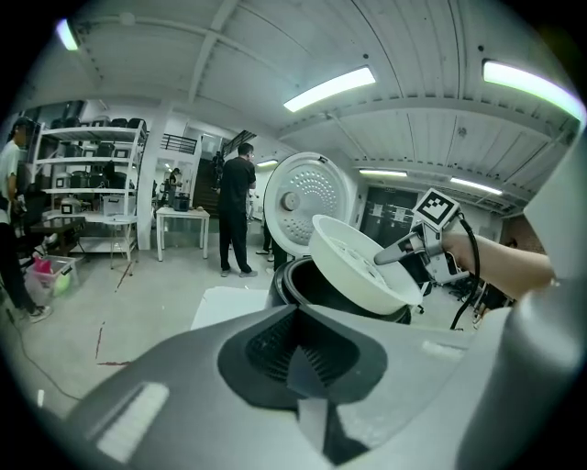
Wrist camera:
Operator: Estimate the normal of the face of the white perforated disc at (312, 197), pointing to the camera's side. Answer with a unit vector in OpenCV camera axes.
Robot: (0.52, 0.23, -0.83)
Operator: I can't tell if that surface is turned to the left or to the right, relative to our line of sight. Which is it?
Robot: to the right
